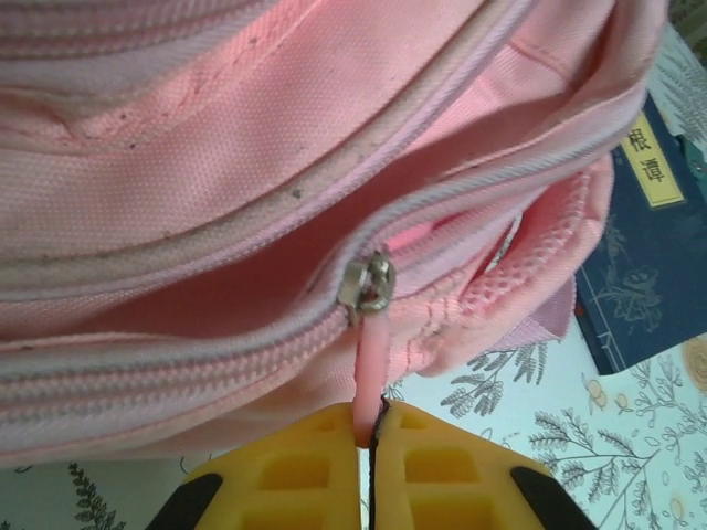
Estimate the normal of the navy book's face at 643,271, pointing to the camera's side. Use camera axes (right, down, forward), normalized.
(0.35, -0.29, -0.89)
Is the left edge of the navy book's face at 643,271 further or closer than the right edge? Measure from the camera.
Closer.
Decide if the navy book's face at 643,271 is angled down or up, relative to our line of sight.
Up.
